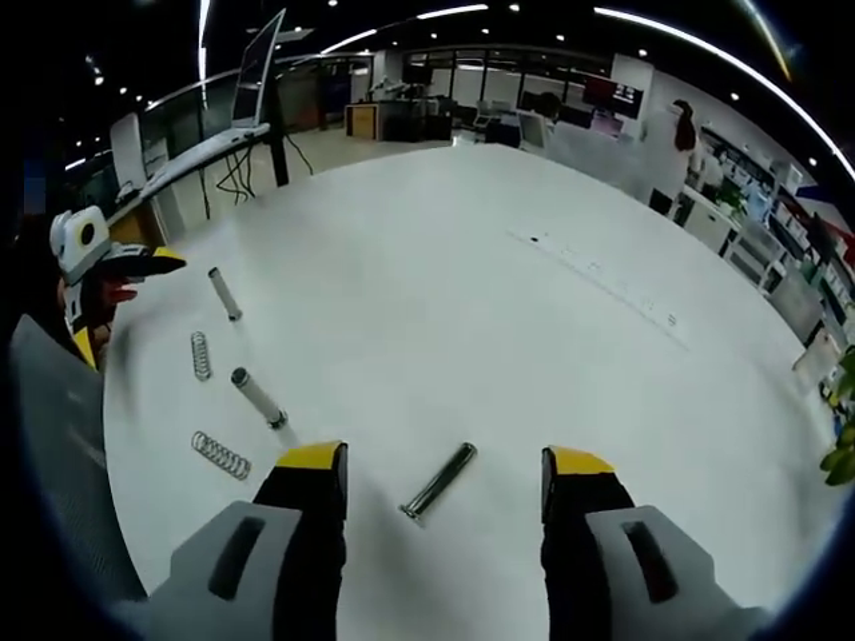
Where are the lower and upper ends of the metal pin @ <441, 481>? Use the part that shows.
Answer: <408, 516> and <472, 444>
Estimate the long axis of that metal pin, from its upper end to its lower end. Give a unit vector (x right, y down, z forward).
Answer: [-0.66, 0.58, -0.48]
